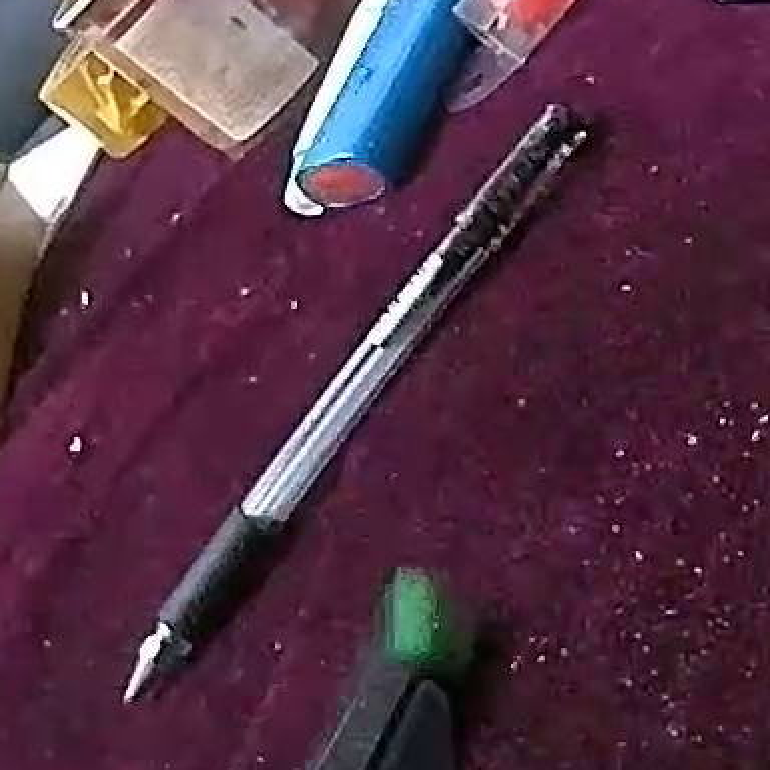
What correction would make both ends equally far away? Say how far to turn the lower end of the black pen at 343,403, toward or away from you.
turn it toward me by 6 degrees
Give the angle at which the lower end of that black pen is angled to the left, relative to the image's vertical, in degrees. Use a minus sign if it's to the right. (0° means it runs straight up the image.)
37
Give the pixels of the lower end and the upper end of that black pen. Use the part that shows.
127,702 and 576,114
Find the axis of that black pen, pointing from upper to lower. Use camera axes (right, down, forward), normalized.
x=-0.62, y=0.78, z=0.07
